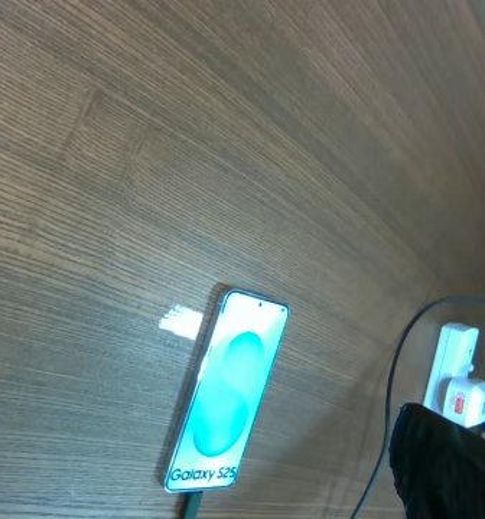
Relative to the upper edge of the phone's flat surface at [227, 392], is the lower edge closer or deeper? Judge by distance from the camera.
Deeper

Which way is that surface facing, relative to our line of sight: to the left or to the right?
To the right

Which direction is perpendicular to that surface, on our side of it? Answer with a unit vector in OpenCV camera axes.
[0.68, 0.18, -0.71]

